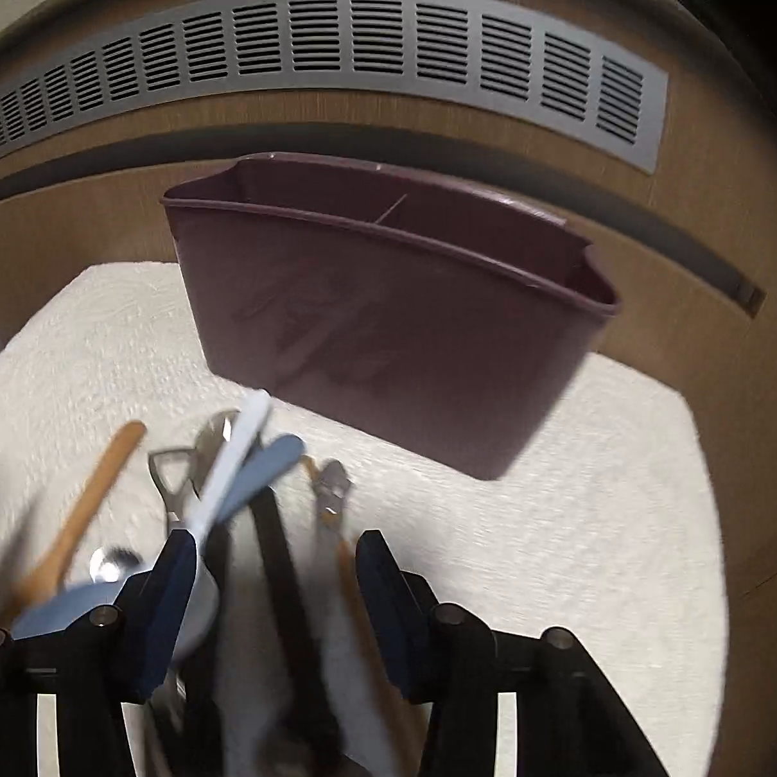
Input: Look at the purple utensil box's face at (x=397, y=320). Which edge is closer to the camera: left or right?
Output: right
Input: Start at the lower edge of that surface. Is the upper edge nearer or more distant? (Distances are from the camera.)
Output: nearer
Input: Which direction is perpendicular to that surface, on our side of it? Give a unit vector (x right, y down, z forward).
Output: (-0.32, 0.65, -0.69)
